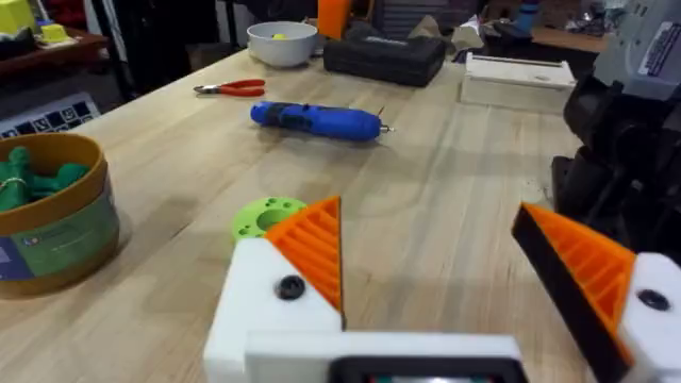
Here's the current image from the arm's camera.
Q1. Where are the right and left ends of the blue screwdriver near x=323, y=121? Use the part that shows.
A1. x=393, y=130 and x=251, y=111

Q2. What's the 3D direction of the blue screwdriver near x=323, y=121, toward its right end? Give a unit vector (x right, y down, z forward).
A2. [0.95, 0.17, -0.25]

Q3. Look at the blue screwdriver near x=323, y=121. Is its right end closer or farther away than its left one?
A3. closer

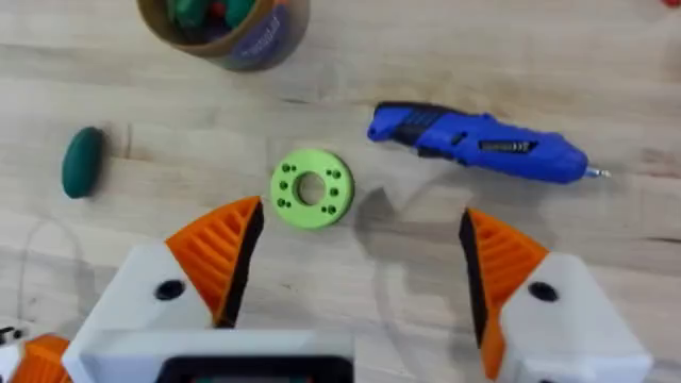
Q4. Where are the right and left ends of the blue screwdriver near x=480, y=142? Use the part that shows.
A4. x=609, y=175 and x=372, y=114

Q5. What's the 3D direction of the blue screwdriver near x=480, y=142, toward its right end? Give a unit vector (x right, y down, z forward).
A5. [0.92, 0.29, -0.27]

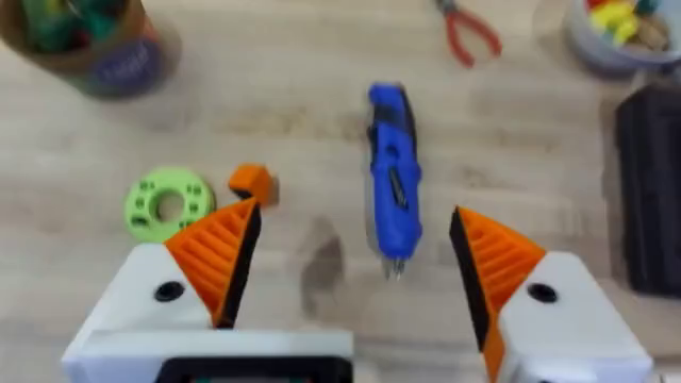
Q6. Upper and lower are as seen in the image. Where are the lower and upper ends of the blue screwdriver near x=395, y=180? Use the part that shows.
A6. x=400, y=278 and x=390, y=82

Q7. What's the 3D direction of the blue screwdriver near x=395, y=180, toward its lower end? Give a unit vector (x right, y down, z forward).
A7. [0.00, 0.95, -0.32]

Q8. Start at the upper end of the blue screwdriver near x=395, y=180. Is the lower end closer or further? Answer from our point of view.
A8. closer

